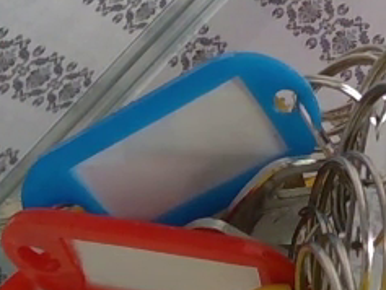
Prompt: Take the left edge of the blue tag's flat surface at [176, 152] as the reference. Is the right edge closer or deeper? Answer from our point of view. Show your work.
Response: Normal (right, down, forward): [-0.22, 0.16, -0.96]
Result: Closer

